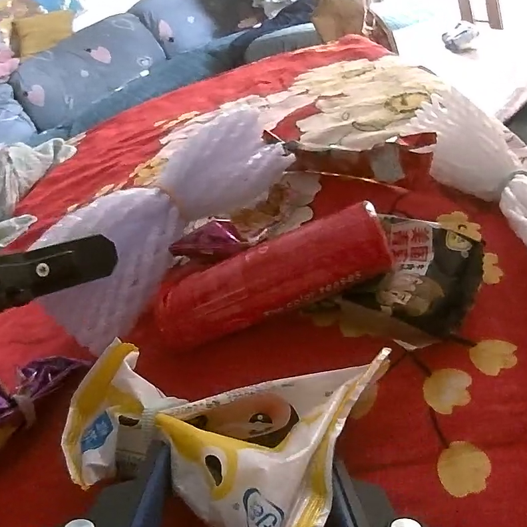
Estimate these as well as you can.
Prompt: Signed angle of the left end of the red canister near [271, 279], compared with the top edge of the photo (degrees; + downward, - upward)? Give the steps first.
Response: Ends: left [159, 329]; right [384, 233]
Result: 23

